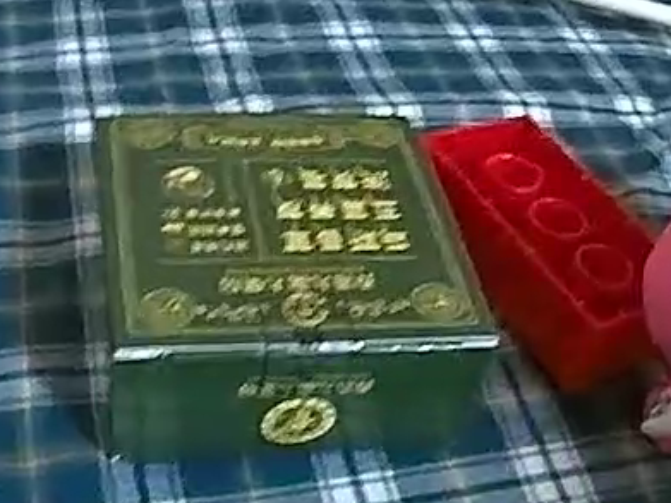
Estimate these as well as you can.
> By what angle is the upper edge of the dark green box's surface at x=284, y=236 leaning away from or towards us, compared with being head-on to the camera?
Away by 48 degrees
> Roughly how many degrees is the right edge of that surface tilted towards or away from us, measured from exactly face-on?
Away by 10 degrees
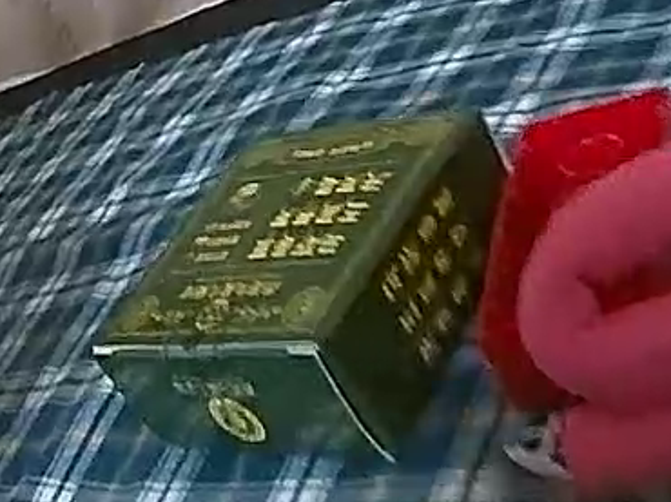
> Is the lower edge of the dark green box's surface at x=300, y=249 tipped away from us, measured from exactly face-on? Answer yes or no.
No
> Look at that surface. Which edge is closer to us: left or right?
Right
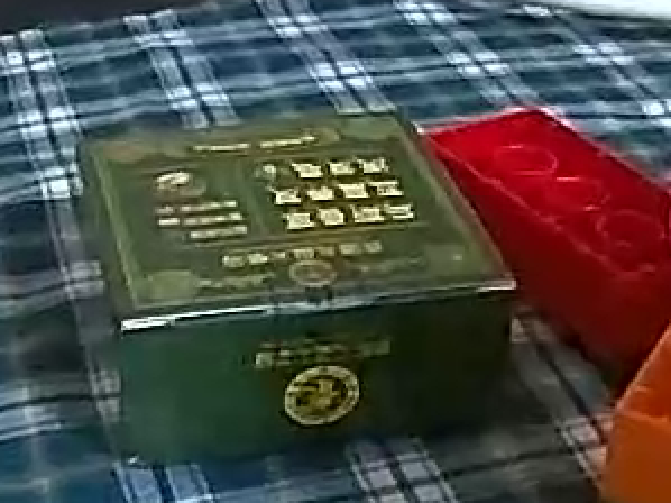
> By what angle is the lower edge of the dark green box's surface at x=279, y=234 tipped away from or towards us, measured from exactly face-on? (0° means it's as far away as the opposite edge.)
Towards by 58 degrees
